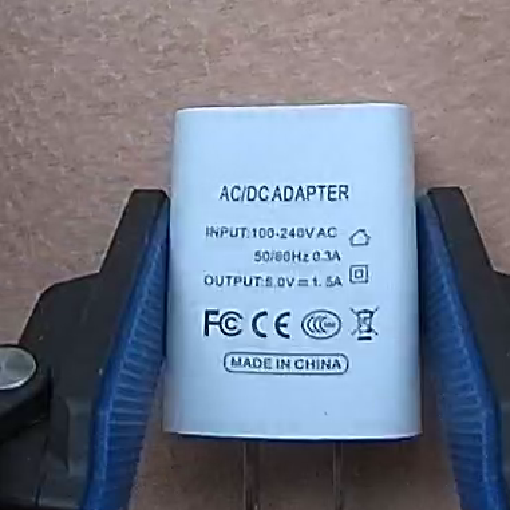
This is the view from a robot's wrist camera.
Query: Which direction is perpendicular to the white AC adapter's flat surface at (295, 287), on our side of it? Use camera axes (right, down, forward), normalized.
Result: x=-0.18, y=-0.09, z=-0.98
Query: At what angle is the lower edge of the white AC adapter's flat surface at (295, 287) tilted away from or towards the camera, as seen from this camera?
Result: 3 degrees towards
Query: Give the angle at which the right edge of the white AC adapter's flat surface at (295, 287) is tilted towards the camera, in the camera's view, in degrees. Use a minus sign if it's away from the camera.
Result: 8
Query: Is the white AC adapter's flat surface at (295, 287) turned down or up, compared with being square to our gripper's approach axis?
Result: up
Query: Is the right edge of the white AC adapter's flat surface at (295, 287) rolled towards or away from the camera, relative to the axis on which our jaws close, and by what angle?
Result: 8 degrees towards
